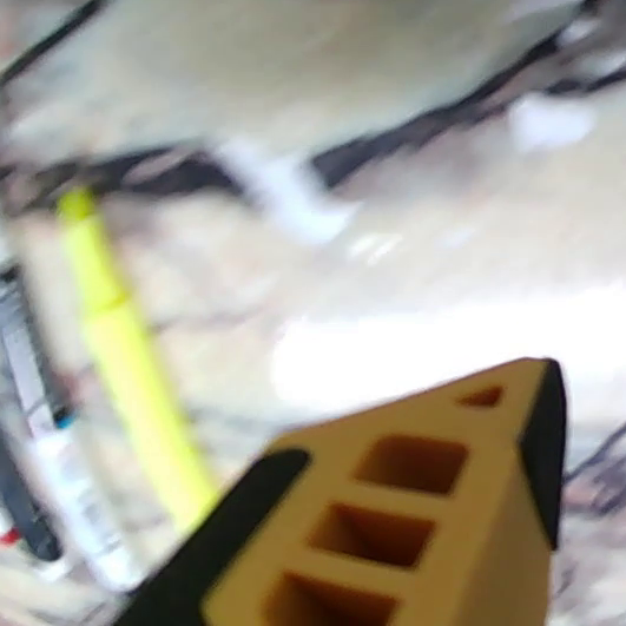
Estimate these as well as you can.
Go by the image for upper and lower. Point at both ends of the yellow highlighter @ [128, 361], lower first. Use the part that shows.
[208, 523] and [70, 189]

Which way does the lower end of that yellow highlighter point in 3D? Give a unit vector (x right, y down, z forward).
(0.26, 0.89, 0.37)

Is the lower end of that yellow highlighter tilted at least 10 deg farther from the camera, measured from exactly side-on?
yep

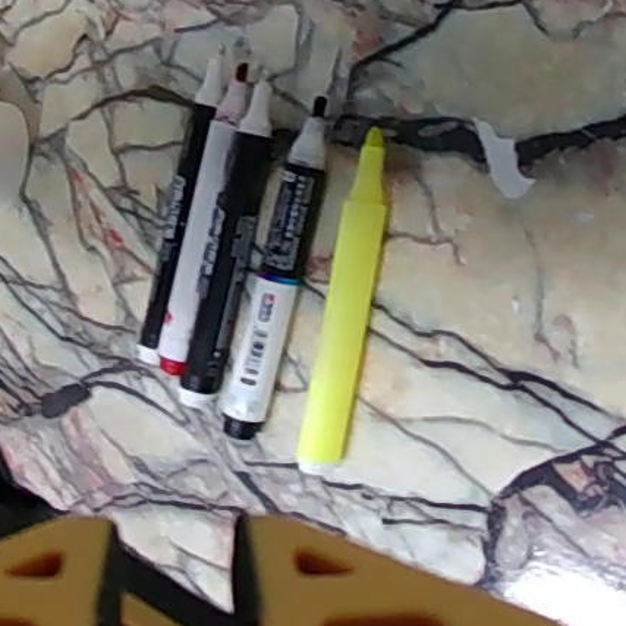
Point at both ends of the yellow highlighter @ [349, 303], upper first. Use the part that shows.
[379, 129] and [314, 472]

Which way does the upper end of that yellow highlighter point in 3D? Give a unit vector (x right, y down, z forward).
(0.17, -0.98, -0.11)

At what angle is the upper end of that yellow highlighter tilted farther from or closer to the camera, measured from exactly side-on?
6 deg closer

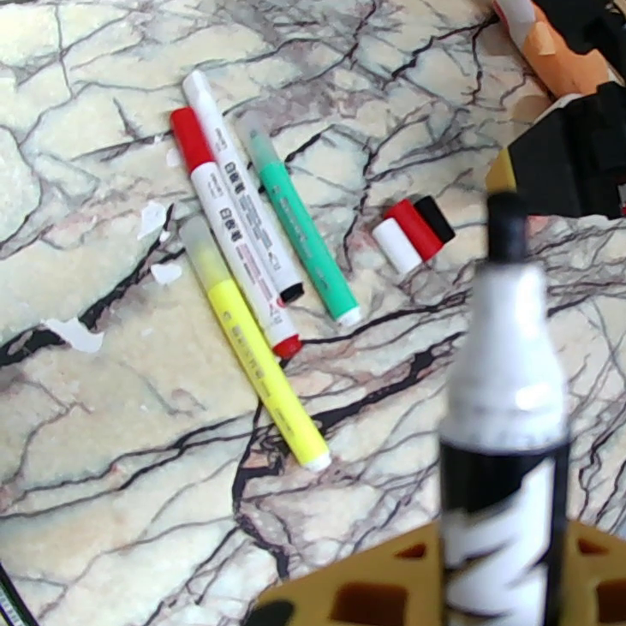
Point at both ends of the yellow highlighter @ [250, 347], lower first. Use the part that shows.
[322, 469] and [188, 219]

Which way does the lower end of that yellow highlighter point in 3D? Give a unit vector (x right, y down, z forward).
(0.49, 0.86, -0.16)

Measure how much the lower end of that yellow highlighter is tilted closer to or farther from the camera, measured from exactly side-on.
10 deg closer

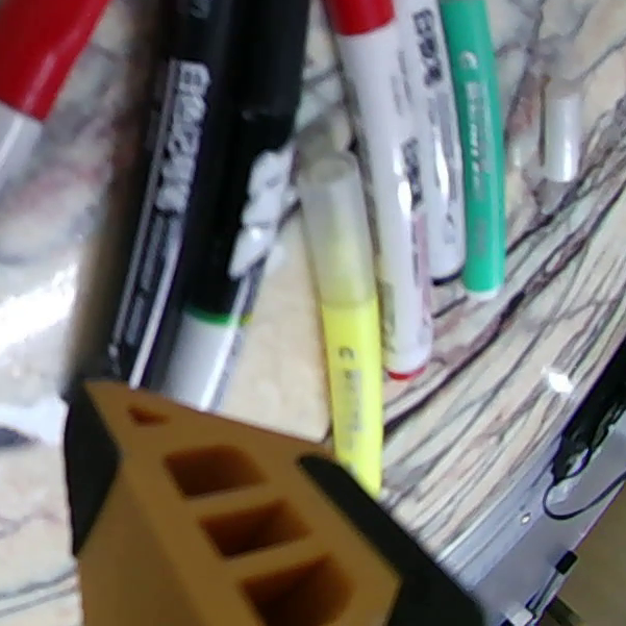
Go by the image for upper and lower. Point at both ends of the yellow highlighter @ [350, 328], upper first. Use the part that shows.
[320, 155] and [359, 498]

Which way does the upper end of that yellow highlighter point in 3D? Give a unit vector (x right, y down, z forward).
(-0.18, -0.77, -0.61)

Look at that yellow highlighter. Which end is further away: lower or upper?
lower

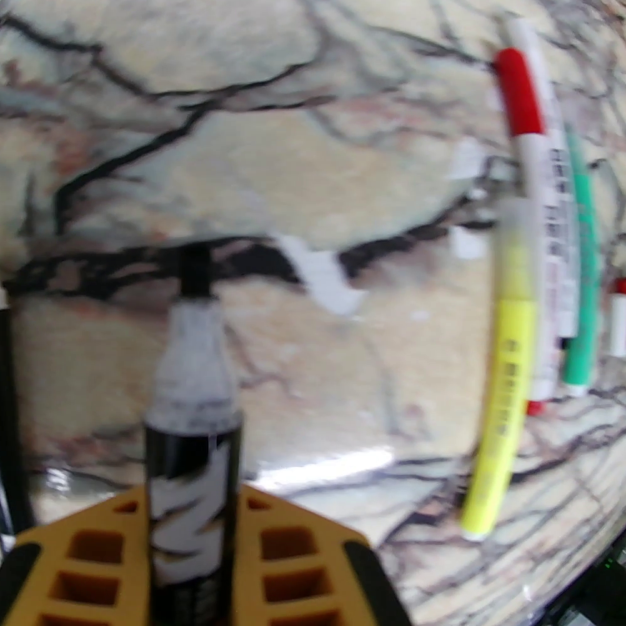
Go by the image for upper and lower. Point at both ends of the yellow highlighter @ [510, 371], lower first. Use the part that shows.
[473, 540] and [509, 198]

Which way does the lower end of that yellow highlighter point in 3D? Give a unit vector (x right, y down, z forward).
(-0.01, 1.00, 0.06)

